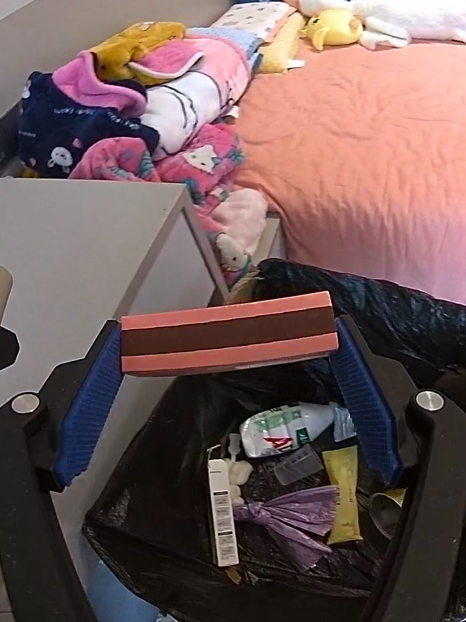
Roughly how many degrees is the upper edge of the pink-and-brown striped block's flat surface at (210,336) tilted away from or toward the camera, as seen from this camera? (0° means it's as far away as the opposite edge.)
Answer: away by 12 degrees
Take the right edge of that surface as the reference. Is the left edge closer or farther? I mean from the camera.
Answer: farther
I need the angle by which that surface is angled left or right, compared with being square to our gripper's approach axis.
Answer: left by 9 degrees
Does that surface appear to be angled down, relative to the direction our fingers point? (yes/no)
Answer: no
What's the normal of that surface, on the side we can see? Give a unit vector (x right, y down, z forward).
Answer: (-0.10, -0.26, -0.96)
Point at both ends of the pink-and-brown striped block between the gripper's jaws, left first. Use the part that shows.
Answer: (120,351) and (334,320)
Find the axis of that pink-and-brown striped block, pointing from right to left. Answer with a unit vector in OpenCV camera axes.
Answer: (-0.99, 0.15, 0.07)
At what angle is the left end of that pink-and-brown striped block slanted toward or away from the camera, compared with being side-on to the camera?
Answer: away by 6 degrees
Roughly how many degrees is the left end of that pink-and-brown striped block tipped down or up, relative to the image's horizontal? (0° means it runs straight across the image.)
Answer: down by 8 degrees
